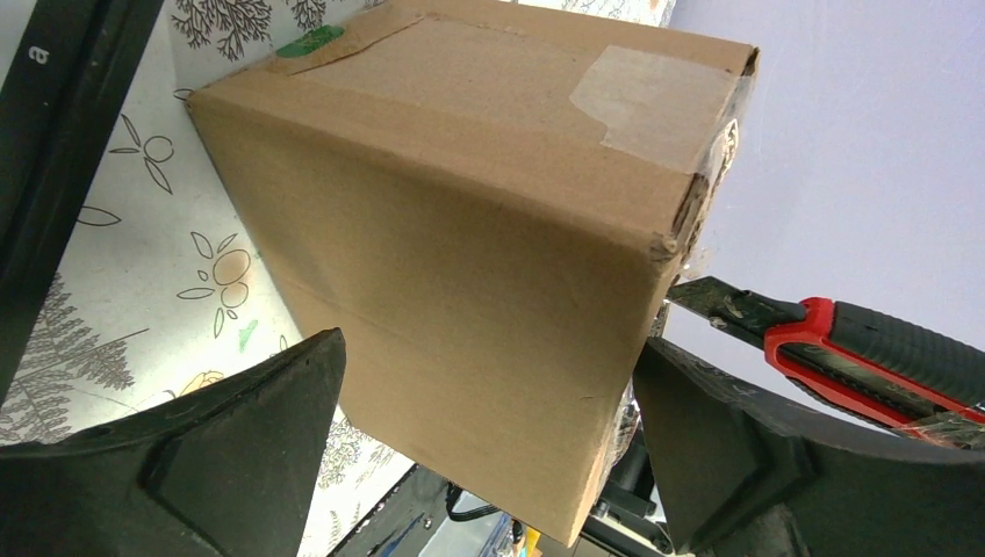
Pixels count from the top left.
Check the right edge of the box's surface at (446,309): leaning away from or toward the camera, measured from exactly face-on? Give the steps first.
Normal (right, down, forward): x=-0.48, y=0.65, z=-0.59
Result: toward
